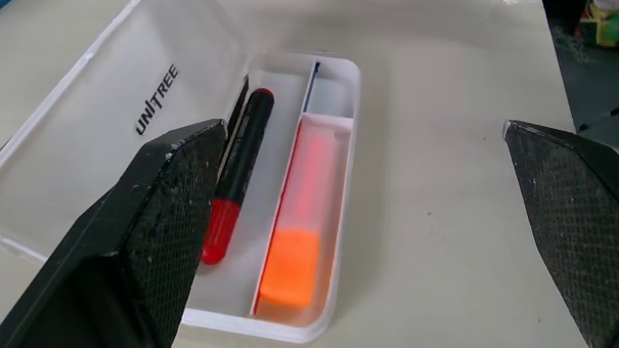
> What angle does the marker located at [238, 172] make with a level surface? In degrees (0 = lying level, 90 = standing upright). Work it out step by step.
Ends: lower [208, 264]; upper [265, 88]
Axis, upper to lower (right, down, forward): (-0.15, 0.84, -0.52)
Up: (0.02, -0.55, -0.83)
Result: 2°
